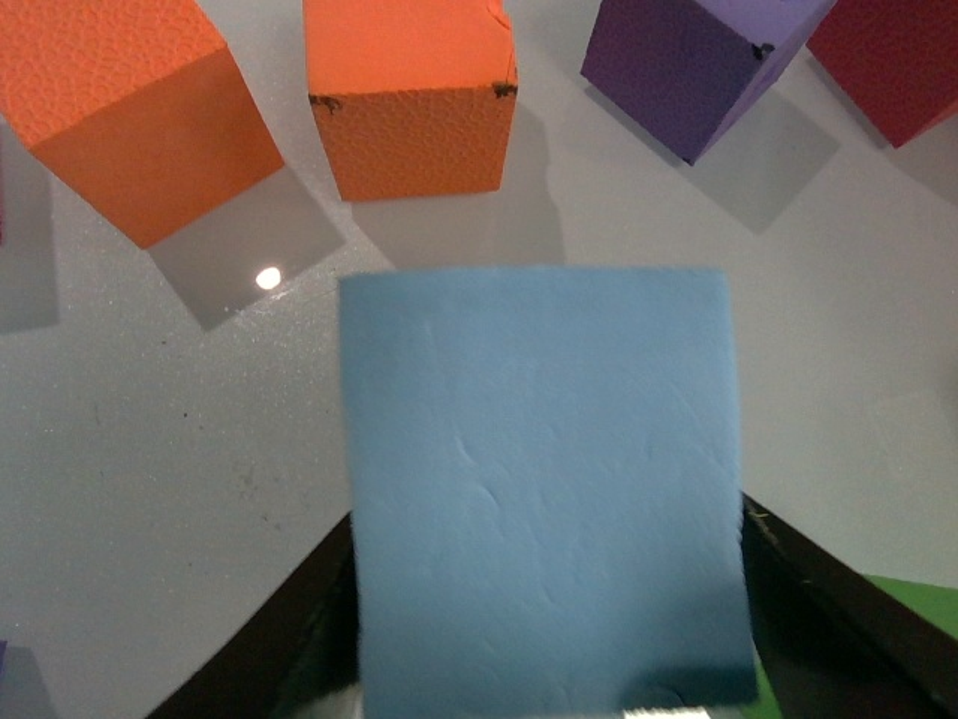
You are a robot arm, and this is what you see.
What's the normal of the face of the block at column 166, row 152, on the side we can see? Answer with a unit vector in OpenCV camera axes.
[0.60, 0.79, -0.14]

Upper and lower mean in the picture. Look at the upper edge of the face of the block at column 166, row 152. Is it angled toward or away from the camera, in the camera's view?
toward

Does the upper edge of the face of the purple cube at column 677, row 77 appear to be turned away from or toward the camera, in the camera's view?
toward

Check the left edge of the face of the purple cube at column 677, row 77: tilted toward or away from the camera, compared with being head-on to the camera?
away

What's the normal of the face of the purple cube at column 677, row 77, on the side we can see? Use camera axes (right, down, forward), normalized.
[-0.68, 0.71, -0.19]

